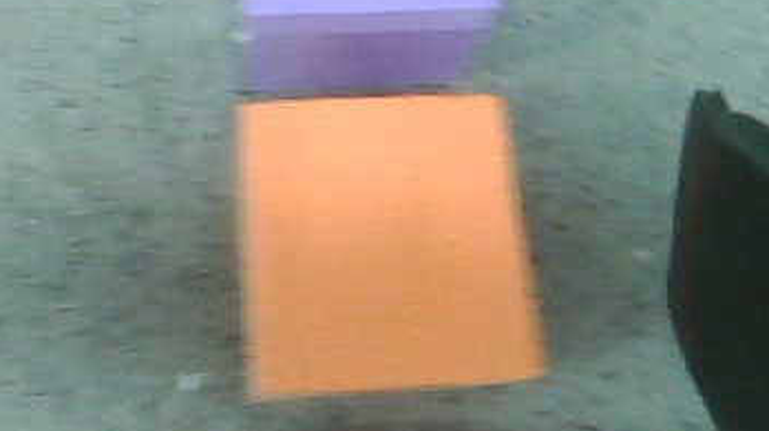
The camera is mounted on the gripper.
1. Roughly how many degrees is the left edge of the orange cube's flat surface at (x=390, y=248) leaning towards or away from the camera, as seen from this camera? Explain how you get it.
Normal (right, down, forward): x=0.12, y=-0.19, z=-0.98
Result: towards the camera by 7 degrees
